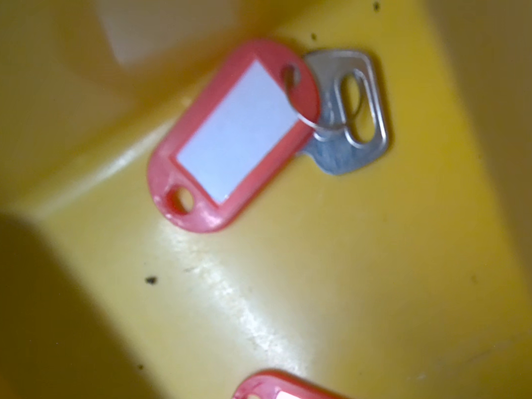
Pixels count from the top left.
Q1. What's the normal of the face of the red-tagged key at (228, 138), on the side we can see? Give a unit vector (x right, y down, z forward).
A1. (-0.32, 0.05, -0.95)

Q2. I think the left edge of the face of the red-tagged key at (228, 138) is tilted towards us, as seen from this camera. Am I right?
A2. No.

